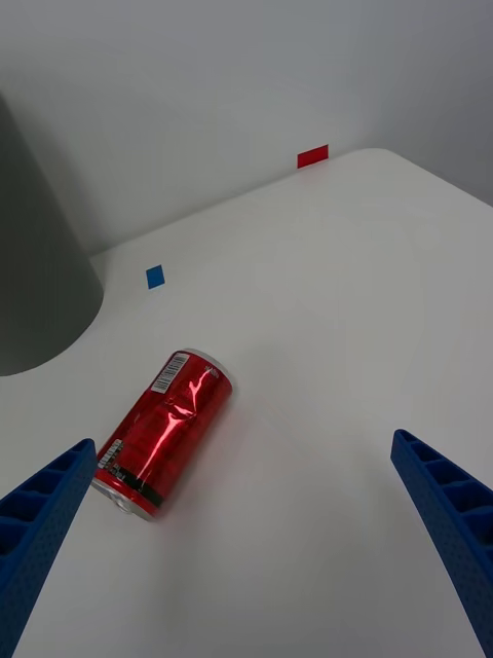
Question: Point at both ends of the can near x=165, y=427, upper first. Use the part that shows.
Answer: x=214, y=359 and x=111, y=502

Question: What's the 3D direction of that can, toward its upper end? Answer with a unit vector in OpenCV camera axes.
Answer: [0.49, -0.70, 0.52]

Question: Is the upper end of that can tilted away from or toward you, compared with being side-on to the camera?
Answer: Away.

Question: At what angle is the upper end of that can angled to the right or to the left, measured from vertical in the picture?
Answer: Right by 36°.

